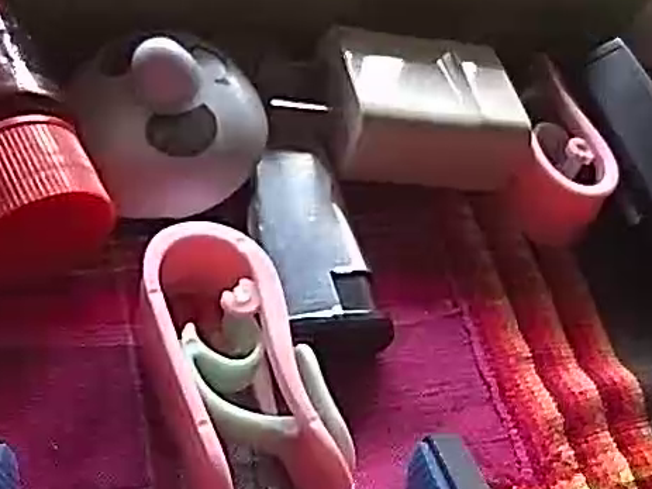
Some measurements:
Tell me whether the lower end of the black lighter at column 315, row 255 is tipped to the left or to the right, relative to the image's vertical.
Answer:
to the right
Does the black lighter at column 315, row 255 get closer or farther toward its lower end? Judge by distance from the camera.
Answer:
closer
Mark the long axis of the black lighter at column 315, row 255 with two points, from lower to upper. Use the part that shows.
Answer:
column 349, row 361 and column 280, row 149
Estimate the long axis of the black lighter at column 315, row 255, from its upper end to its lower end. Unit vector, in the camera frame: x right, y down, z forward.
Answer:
(0.27, 0.79, -0.55)
